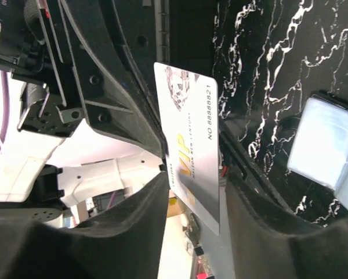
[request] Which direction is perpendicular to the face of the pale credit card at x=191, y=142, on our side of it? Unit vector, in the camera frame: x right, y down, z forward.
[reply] (-0.84, 0.31, -0.44)
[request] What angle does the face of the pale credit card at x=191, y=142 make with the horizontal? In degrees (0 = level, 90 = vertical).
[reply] 15°.
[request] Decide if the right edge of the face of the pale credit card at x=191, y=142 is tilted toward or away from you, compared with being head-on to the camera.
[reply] Toward.
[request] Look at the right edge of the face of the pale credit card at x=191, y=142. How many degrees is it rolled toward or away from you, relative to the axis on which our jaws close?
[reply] Toward by 53°.
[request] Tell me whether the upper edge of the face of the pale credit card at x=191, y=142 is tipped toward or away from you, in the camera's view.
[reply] Toward.
